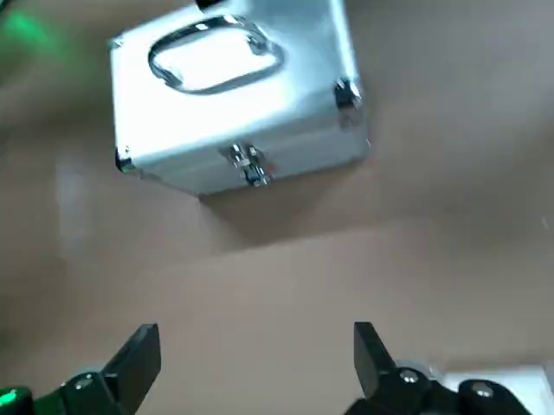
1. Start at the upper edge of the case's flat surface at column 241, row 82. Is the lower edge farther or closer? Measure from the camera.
closer
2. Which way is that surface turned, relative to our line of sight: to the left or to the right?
to the left
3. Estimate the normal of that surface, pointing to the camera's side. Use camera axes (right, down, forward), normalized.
x=-0.28, y=-0.11, z=-0.95
